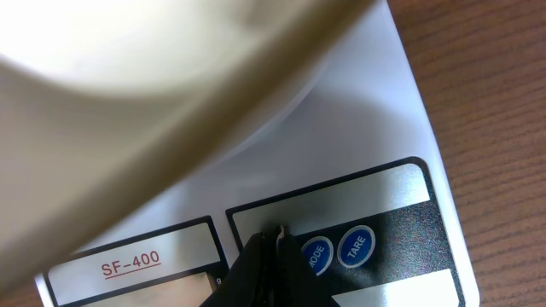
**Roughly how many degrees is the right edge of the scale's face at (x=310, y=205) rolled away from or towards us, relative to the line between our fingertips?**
Towards by 5 degrees.

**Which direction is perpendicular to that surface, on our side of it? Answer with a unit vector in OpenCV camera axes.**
(-0.09, 0.06, -0.99)

